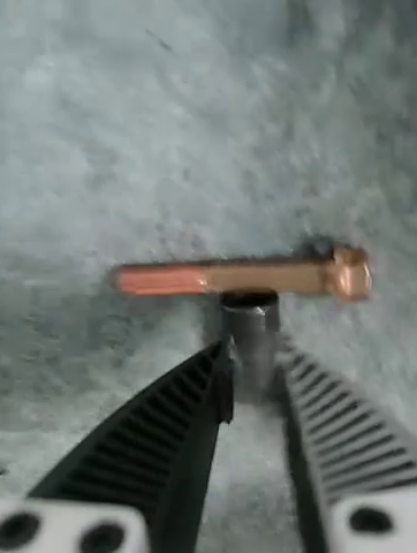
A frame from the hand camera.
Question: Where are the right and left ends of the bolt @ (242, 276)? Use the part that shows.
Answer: (371, 271) and (111, 281)

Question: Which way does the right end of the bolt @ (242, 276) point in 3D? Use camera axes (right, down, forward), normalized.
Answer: x=0.97, y=-0.04, z=-0.22

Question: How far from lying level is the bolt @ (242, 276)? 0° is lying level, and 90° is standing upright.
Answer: 3 degrees

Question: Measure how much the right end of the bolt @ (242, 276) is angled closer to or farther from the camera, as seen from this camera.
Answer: 10 degrees closer to the camera

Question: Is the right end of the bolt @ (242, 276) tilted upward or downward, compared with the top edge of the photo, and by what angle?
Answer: 2 degrees upward

